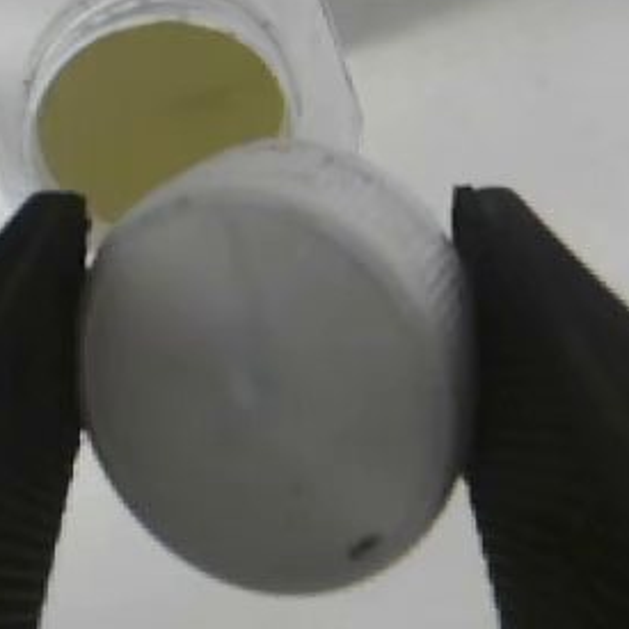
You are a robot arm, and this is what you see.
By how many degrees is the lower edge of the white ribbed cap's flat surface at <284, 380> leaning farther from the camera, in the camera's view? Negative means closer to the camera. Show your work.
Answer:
Normal (right, down, forward): (-0.16, 0.35, -0.92)
Result: 24
